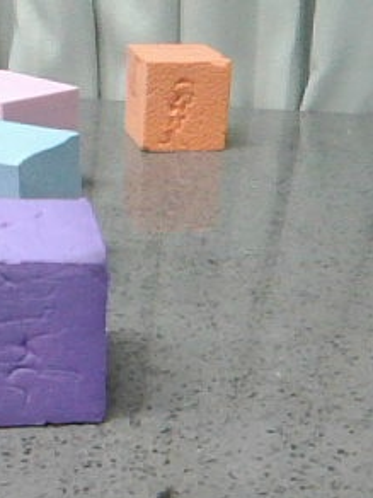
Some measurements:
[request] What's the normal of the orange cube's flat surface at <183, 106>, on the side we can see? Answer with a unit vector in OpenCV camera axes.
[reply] x=0.25, y=0.43, z=-0.87
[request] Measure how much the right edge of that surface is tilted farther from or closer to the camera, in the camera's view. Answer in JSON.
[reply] {"direction": "farther", "degrees": 15}
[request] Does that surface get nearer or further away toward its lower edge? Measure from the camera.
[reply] further away
